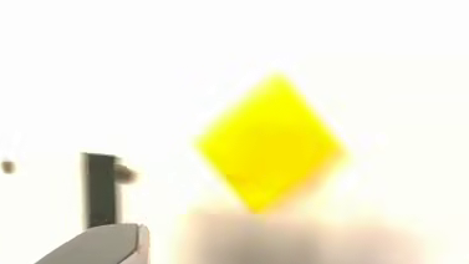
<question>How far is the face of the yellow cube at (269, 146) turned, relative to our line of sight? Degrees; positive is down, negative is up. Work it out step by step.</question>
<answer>Normal (right, down, forward): [-0.03, 0.19, -0.98]
Result: 12</answer>
